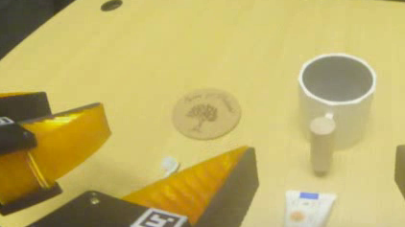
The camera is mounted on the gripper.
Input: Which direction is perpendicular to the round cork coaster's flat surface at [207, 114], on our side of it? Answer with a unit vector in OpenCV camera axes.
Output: (-0.25, -0.58, -0.77)
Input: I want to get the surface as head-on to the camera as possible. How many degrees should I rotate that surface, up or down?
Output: Turn it down by 37°.
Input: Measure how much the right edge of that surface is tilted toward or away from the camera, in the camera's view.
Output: Toward the camera by 17°.
